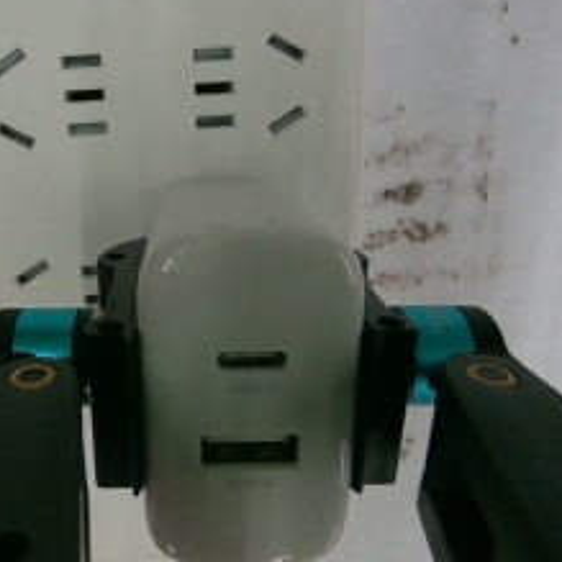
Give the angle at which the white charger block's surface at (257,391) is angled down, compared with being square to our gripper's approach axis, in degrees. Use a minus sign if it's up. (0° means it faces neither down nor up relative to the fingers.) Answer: -4
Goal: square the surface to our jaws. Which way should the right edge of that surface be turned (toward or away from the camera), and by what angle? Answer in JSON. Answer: {"turn": "none", "degrees": 0}
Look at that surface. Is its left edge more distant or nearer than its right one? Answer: nearer
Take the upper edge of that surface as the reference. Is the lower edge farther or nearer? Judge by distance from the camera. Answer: farther
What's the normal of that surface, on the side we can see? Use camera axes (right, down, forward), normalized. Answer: (0.20, 0.28, -0.94)
